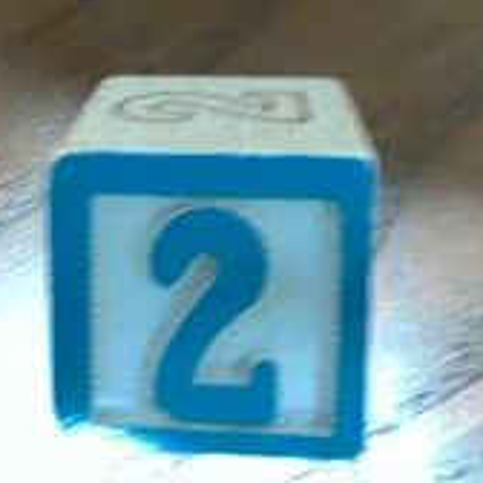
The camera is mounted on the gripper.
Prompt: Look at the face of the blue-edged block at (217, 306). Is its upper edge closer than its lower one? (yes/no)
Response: yes

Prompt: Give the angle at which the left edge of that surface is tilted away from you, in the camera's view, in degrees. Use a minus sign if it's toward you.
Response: 2

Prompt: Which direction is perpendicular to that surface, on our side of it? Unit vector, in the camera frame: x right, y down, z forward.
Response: (-0.01, 0.38, -0.93)

